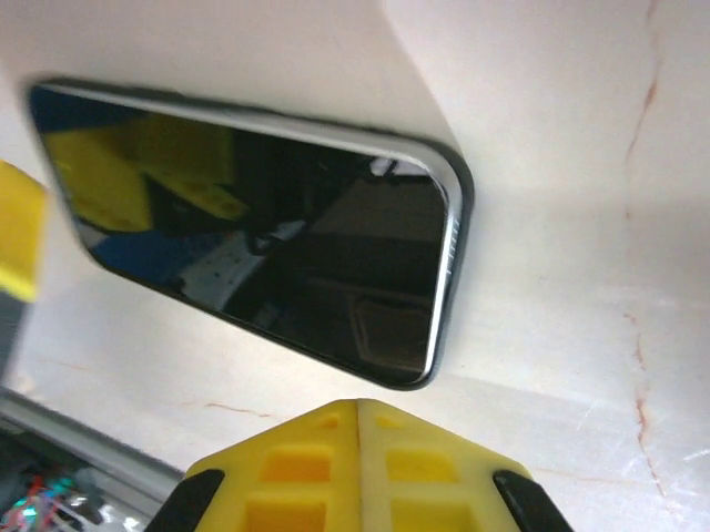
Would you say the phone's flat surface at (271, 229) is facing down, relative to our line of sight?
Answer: yep
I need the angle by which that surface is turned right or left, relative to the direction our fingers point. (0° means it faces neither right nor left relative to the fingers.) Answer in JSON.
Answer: {"direction": "left", "degrees": 26}
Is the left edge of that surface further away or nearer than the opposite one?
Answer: further away
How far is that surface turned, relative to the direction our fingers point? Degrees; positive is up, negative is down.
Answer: -4
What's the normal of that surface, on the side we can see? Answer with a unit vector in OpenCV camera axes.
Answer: [-0.44, 0.46, -0.77]
